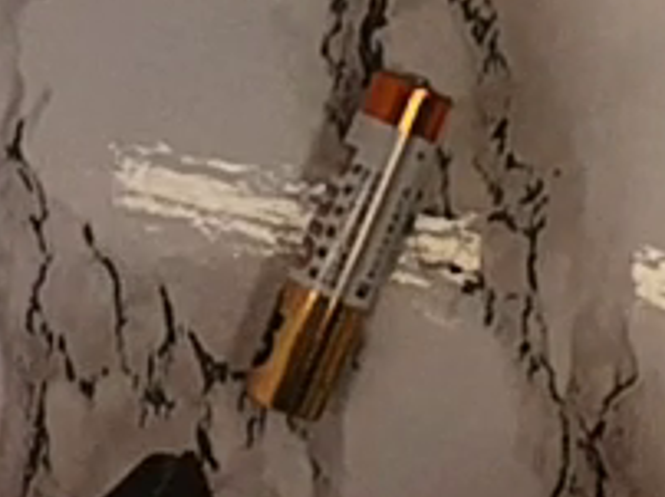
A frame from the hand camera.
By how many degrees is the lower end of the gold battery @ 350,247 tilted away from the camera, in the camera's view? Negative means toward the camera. 7
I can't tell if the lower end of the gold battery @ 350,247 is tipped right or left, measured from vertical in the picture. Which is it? Left
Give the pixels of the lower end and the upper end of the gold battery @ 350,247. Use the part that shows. 280,412 and 421,81
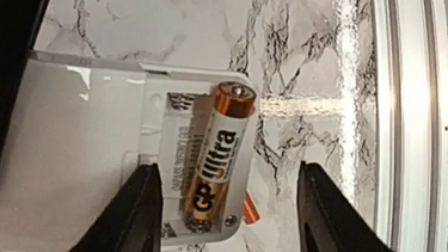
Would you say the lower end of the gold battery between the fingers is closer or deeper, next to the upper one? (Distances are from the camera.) Deeper
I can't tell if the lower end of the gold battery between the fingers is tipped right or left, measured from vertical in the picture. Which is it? Left
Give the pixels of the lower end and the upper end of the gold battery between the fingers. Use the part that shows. 195,231 and 240,82
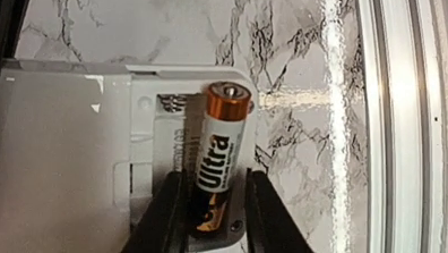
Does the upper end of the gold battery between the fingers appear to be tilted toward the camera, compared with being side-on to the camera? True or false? True
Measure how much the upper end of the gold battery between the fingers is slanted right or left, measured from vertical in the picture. Right by 9 degrees
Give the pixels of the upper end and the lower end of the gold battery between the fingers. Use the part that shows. 230,82 and 205,233
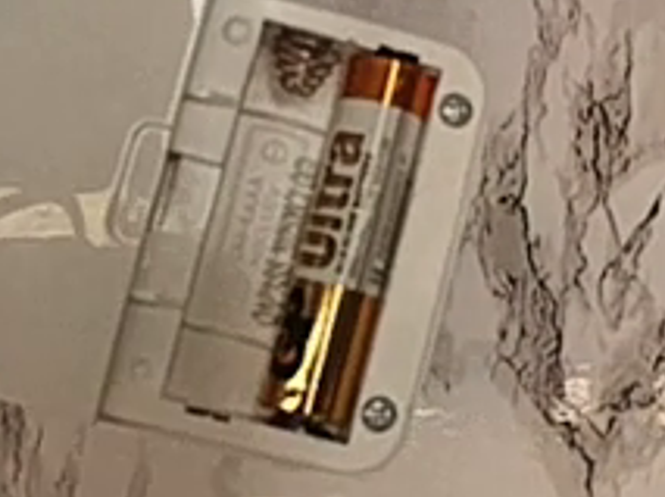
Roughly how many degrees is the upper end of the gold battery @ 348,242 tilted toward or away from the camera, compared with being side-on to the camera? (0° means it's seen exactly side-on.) Away by 7 degrees
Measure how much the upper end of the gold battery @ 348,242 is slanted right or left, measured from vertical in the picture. Right by 15 degrees
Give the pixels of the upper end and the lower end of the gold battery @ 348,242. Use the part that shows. 398,55 and 298,429
